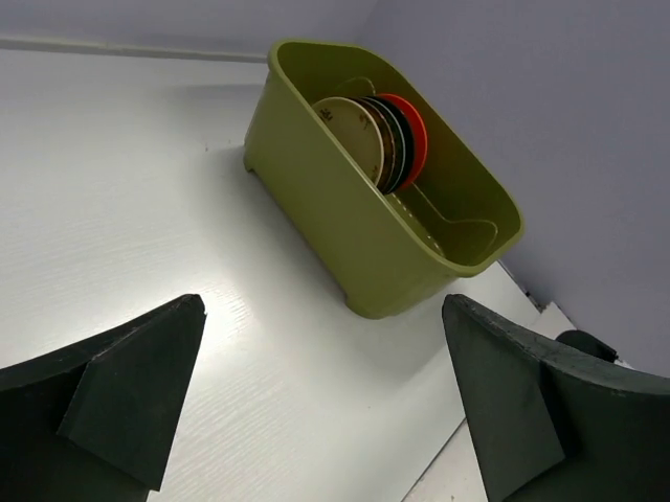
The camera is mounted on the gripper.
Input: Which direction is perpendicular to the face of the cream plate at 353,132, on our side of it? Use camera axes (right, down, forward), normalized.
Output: (-0.54, 0.24, -0.81)
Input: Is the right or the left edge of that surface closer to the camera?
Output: Right
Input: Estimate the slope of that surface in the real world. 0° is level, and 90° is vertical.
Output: 81°
